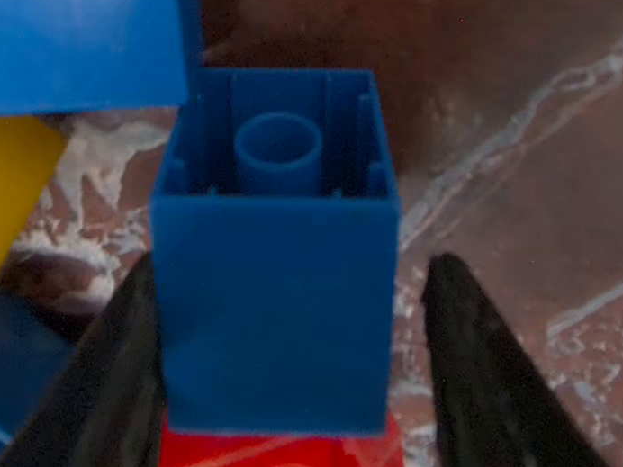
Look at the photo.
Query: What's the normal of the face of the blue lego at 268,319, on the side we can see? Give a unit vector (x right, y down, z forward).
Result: (-0.02, 0.59, -0.80)
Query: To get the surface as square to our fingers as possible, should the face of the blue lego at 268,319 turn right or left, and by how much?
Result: Turn it right by 3°.
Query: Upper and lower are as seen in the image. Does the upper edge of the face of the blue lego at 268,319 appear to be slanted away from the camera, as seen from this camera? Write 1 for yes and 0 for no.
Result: 0
